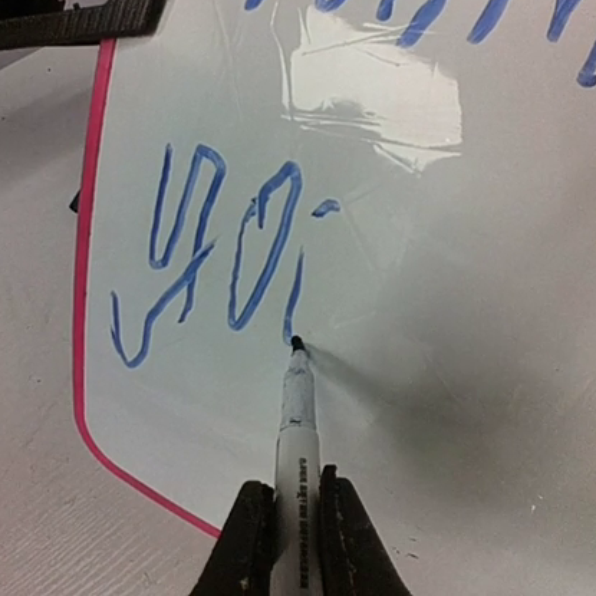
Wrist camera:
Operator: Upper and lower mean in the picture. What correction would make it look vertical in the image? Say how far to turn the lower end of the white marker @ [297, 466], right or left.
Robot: turn it 1 degree right
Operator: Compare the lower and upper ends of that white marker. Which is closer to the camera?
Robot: lower
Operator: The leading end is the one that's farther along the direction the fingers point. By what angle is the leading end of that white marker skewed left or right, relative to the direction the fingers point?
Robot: 1 degree right
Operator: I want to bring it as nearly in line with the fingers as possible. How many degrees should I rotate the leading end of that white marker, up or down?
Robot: turn it 6 degrees up
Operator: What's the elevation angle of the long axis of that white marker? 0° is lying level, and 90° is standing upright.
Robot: 33 degrees
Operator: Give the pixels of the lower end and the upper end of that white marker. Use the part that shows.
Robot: [295, 595] and [300, 336]
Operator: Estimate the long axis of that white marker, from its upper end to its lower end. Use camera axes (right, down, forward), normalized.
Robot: x=-0.01, y=0.44, z=-0.90
